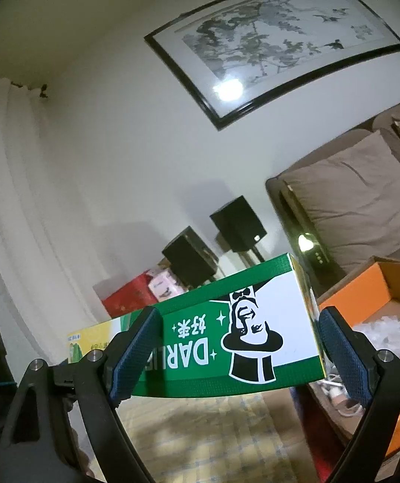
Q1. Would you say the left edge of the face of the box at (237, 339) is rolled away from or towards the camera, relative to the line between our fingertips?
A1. Away

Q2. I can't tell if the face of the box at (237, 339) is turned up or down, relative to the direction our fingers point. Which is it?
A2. Up

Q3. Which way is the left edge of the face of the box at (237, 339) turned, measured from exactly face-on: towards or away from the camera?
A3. Away

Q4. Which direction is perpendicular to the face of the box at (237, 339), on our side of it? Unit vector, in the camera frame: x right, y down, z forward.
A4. [-0.56, -0.35, -0.75]

